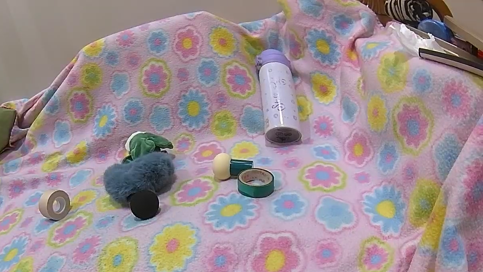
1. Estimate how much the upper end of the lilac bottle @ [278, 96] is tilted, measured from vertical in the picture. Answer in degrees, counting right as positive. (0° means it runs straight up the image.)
-7
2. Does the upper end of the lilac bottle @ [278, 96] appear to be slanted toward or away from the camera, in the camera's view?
away from the camera
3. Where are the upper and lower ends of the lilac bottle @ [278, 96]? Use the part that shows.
[271, 49] and [282, 143]
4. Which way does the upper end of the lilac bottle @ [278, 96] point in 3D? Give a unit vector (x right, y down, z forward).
x=-0.01, y=-0.88, z=0.47
